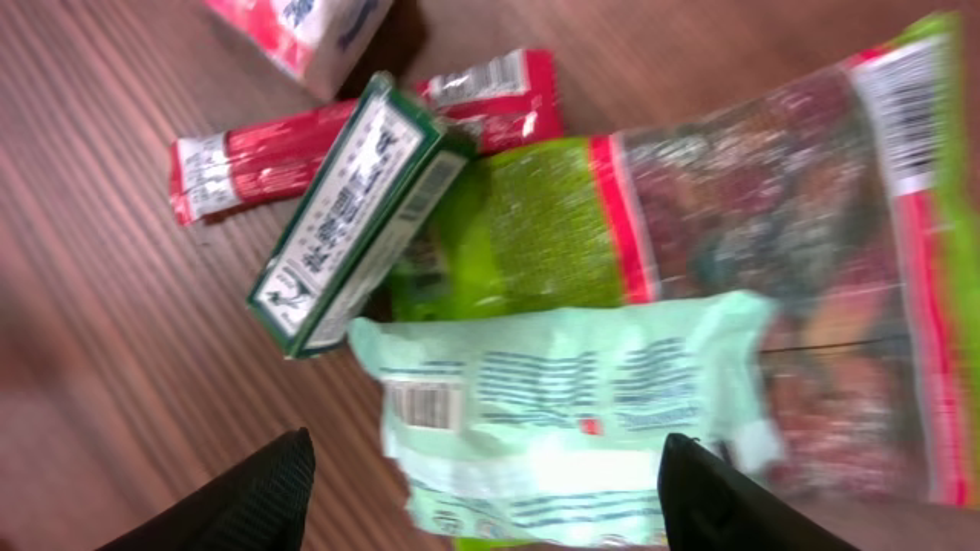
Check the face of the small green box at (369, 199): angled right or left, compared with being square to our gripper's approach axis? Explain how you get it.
Normal (right, down, forward): (-0.38, 0.10, -0.92)
Fingers: (0.00, -0.42, 0.91)
Result: Left.
